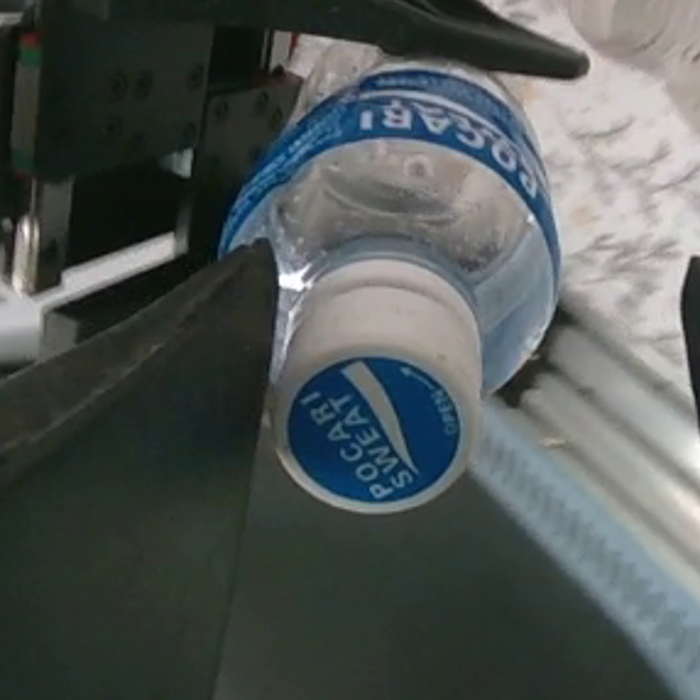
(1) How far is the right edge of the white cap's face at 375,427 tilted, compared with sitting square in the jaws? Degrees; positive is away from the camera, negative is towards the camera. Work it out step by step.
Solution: Normal (right, down, forward): (-0.12, 0.48, -0.87)
Line between the fingertips: (0.99, 0.02, -0.14)
Result: 1
